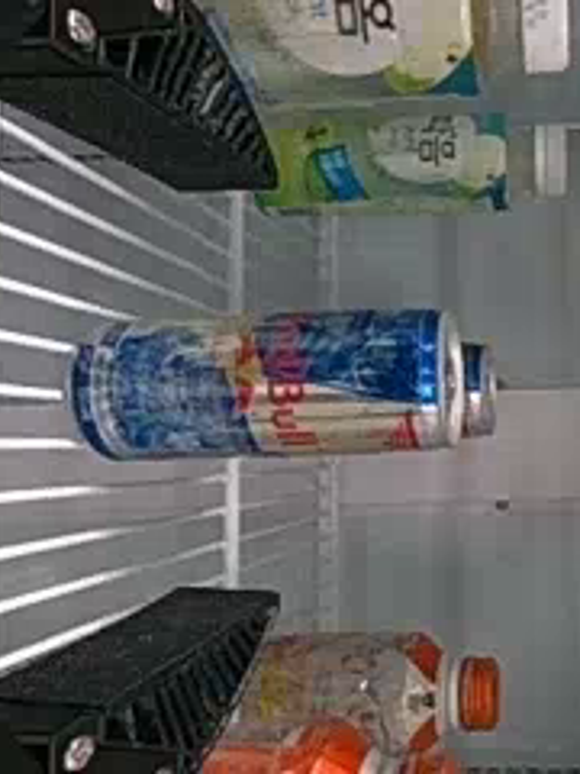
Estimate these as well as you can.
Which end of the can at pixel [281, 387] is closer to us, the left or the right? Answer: the right end
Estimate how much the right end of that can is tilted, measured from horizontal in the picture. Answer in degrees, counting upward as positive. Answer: 2
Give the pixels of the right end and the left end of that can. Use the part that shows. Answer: [461, 381] and [69, 394]
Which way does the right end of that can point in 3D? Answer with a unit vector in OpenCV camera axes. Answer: [0.92, -0.03, -0.39]
